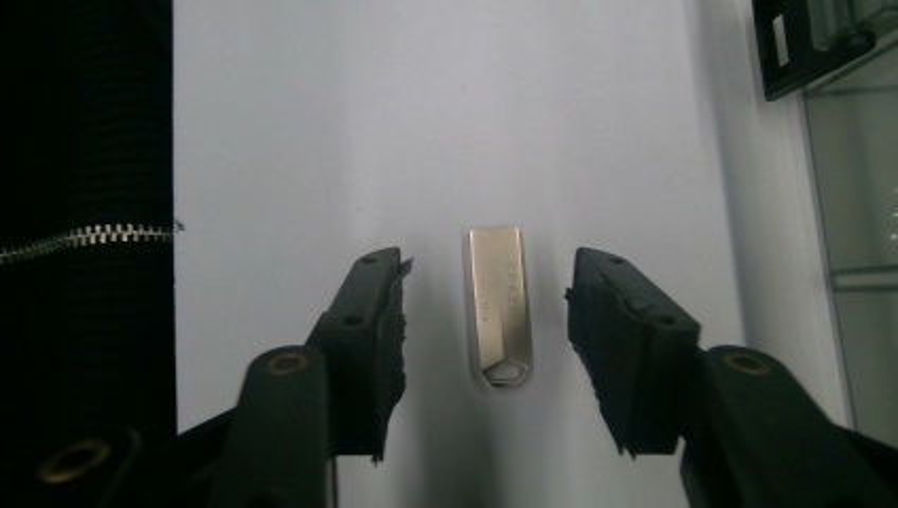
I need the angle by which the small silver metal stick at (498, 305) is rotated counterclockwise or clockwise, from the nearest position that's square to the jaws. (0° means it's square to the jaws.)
5 degrees counterclockwise
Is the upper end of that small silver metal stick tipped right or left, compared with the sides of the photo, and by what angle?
5 degrees left
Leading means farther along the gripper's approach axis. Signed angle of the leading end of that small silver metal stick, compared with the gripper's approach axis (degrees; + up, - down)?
67
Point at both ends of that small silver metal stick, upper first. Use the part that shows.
(491, 228) and (505, 386)
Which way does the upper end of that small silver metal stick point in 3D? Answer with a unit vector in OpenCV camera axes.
(-0.08, -0.99, 0.09)
